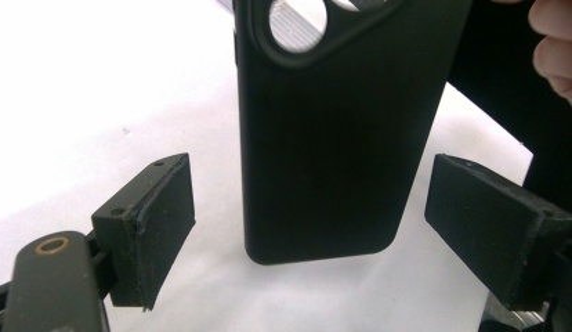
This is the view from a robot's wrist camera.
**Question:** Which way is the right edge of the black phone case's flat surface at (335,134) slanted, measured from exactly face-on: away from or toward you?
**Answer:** away

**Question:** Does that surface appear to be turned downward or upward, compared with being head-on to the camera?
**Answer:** down

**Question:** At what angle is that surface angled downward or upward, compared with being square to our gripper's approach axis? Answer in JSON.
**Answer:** {"direction": "down", "degrees": 14}

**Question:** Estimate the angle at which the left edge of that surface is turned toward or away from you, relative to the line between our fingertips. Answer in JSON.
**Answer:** {"direction": "toward", "degrees": 11}

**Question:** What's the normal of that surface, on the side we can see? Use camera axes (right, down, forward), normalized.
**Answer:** x=0.21, y=0.51, z=-0.84

